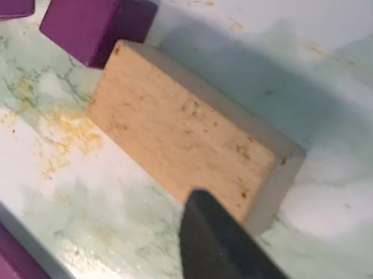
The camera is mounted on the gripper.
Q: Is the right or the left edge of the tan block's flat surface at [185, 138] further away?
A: the left edge
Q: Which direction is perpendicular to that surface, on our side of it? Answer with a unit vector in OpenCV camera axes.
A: x=-0.40, y=0.03, z=-0.92
